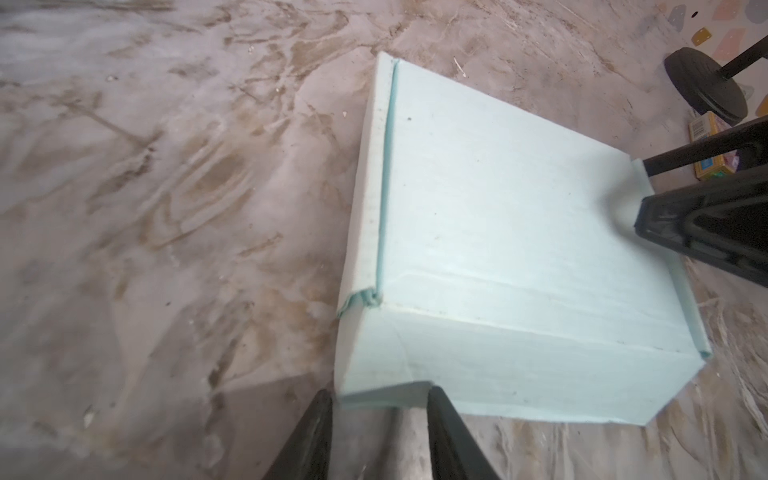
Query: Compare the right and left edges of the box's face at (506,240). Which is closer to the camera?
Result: Left.
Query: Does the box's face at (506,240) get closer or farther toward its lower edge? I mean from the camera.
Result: Closer.
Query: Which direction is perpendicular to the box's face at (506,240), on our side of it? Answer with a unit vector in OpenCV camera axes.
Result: [0.31, -0.41, -0.86]
